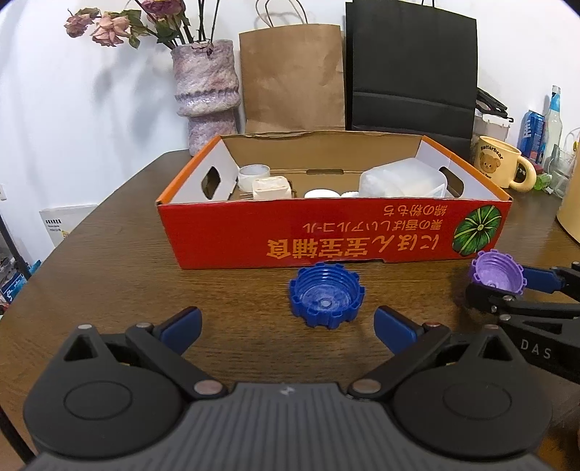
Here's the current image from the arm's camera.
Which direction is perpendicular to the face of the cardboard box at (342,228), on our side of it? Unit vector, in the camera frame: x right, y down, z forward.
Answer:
[0.01, 0.61, -0.79]
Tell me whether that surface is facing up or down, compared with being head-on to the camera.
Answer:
Down.
